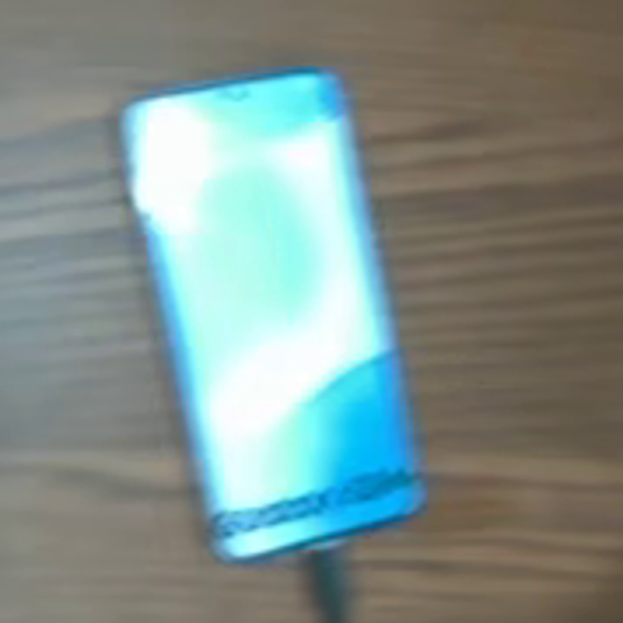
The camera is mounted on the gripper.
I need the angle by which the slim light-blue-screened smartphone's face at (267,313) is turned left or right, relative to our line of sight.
right by 23°

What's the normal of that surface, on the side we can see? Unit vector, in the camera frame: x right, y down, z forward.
x=0.42, y=-0.03, z=-0.91

